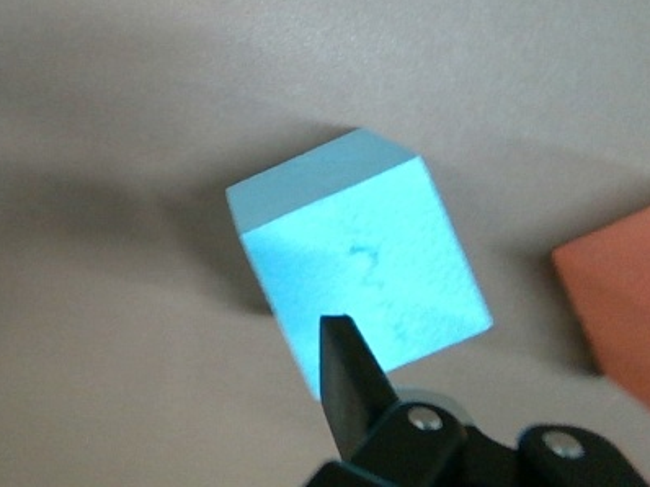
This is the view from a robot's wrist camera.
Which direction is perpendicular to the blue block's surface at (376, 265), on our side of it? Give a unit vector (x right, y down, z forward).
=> x=0.19, y=0.29, z=-0.94
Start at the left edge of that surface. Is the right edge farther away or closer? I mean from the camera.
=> farther away
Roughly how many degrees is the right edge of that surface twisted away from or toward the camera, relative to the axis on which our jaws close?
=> 2° toward
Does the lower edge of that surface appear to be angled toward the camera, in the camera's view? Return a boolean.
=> false
